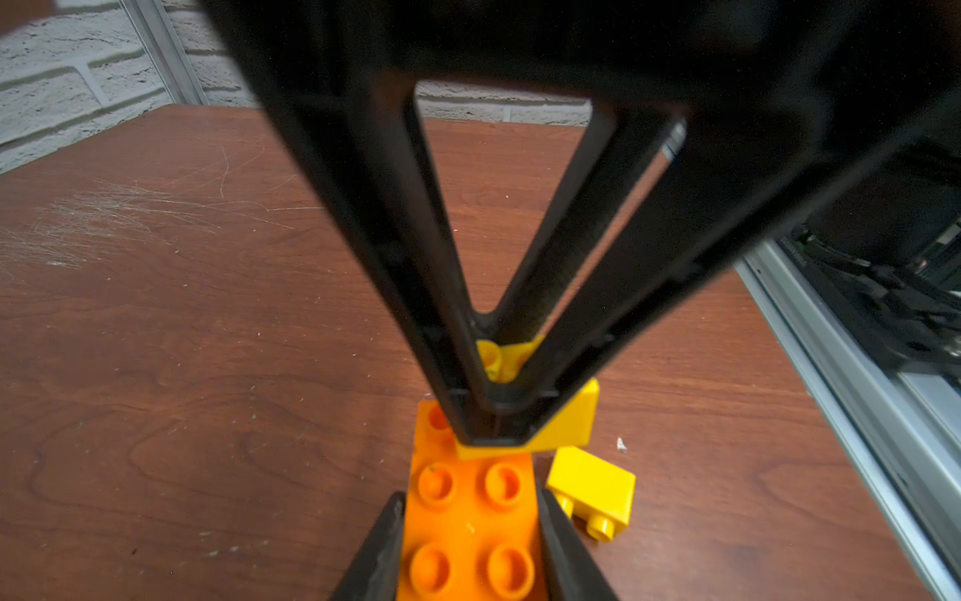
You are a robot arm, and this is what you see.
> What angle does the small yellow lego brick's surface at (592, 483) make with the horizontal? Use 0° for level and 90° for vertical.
2°
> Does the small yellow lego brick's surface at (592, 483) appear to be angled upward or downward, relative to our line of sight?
up
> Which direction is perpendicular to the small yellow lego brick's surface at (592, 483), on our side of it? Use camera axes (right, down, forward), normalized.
(0.06, -0.73, -0.68)
